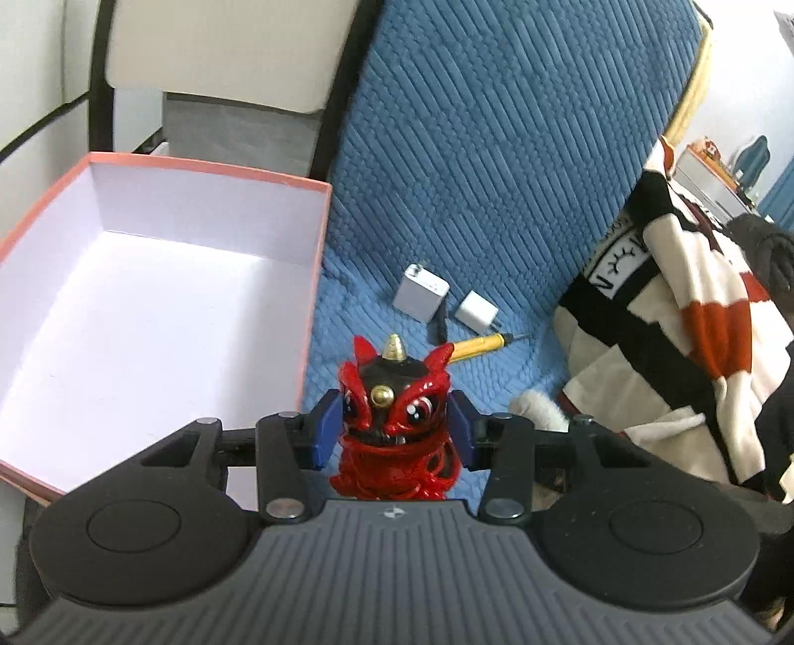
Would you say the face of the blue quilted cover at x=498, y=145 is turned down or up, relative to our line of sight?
Down
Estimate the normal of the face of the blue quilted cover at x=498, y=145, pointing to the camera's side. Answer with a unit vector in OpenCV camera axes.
[0.07, 0.69, -0.72]
